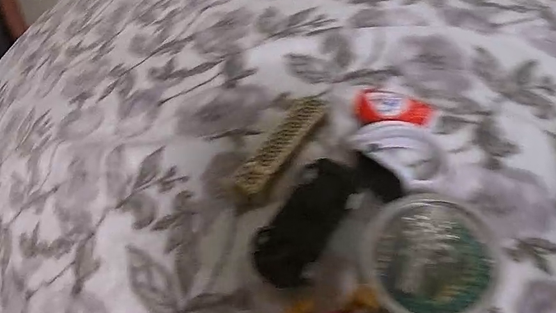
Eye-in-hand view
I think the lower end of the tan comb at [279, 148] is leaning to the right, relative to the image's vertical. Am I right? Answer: No.
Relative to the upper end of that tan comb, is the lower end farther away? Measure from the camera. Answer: No.
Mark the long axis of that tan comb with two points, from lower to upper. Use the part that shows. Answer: [240, 200] and [321, 99]
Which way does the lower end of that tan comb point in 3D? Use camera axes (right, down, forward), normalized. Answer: (-0.59, 0.72, -0.37)
